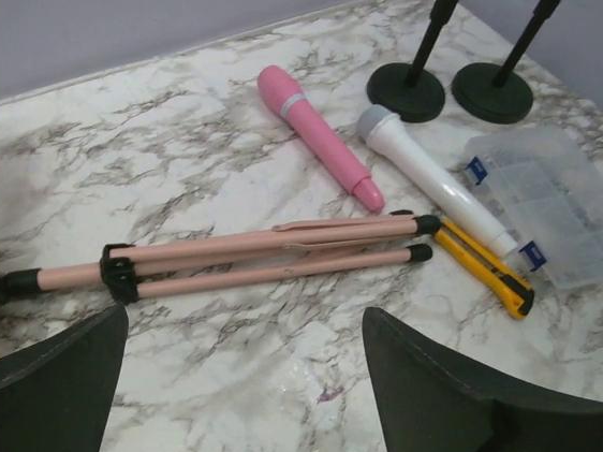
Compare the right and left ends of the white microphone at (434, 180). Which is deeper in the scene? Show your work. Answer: Ends: right (509, 252); left (363, 113)
Axis, left to right (right, down, forward): [0.62, 0.72, -0.32]
Result: left
